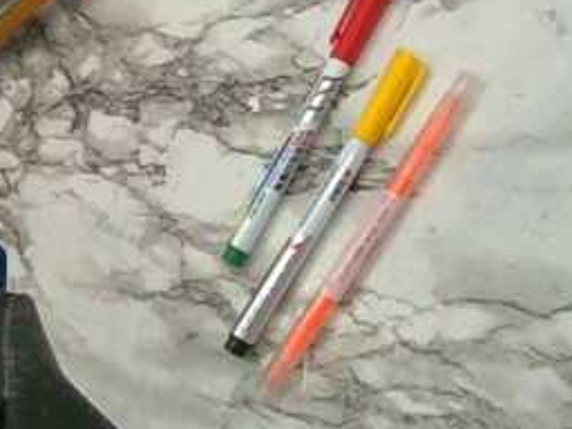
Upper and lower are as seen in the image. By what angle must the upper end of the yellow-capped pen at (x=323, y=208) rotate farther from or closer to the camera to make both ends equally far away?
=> turn it 3 degrees closer to the camera
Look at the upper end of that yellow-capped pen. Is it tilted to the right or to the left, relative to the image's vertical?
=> to the right
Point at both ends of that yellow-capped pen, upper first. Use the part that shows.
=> (x=416, y=56) and (x=233, y=352)
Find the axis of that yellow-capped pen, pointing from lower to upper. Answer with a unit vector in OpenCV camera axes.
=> [0.51, -0.86, 0.02]
